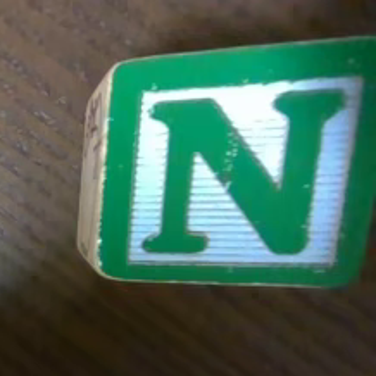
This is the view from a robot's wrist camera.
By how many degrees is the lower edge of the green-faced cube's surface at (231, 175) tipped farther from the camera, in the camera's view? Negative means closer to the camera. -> -1
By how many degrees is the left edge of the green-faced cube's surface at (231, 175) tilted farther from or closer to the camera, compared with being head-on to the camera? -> closer to the camera by 15°
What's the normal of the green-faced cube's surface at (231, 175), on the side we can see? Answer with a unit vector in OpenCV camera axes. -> (0.22, 0.00, -0.98)
